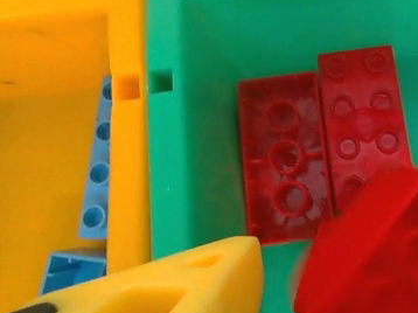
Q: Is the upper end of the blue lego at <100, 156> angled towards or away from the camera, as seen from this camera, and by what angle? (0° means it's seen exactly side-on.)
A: 5 degrees away
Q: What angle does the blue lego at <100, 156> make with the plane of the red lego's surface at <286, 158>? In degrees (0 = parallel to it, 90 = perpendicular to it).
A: 1 degree
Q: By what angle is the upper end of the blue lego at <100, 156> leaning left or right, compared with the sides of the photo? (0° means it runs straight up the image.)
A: 5 degrees right
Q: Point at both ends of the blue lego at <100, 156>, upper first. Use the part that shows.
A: <107, 77> and <92, 239>
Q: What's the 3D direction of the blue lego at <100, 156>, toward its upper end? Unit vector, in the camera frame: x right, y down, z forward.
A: (0.02, -1.00, 0.09)
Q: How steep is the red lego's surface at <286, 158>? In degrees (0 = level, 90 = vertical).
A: 7 degrees
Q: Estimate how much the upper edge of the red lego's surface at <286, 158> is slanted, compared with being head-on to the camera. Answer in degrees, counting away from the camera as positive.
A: 4
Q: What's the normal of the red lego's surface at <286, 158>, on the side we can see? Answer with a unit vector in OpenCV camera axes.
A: (-0.20, -0.08, -0.98)
